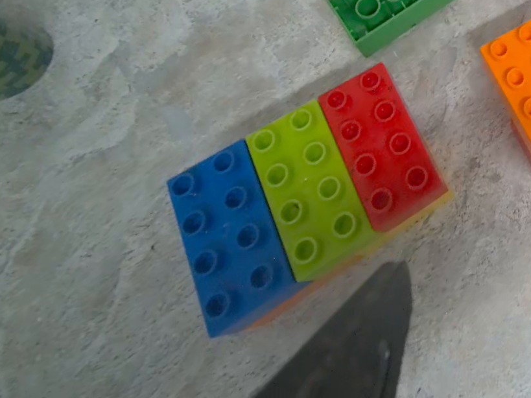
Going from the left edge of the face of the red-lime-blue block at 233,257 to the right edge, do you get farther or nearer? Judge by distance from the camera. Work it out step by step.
Normal (right, down, forward): x=-0.45, y=-0.15, z=-0.88
Result: nearer
